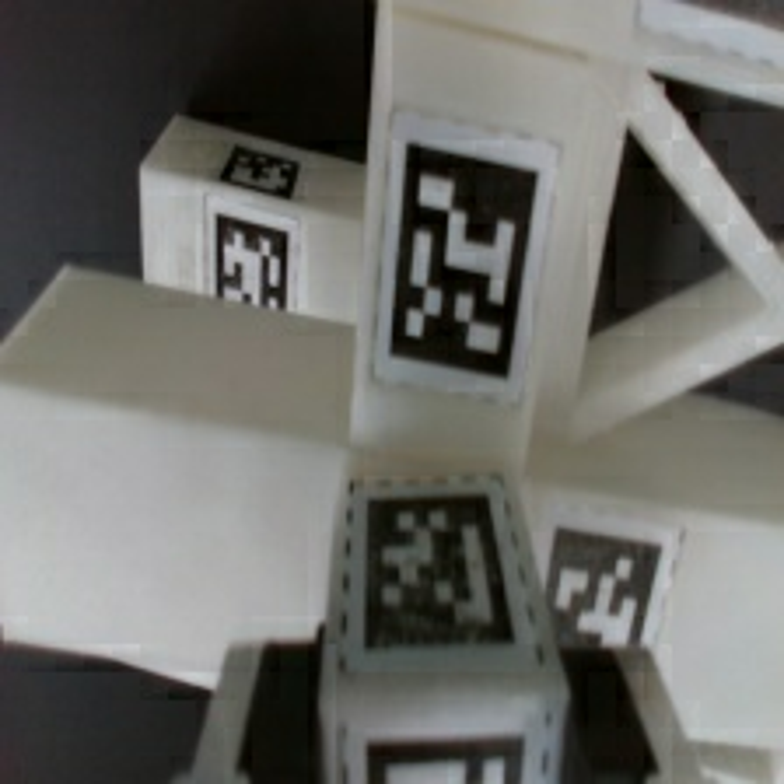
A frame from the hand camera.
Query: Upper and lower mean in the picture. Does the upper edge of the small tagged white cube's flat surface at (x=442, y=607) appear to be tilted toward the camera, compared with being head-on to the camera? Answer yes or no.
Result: no
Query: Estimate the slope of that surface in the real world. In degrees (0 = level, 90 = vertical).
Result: 89°
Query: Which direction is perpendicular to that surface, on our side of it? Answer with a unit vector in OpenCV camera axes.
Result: [0.03, -0.88, -0.47]
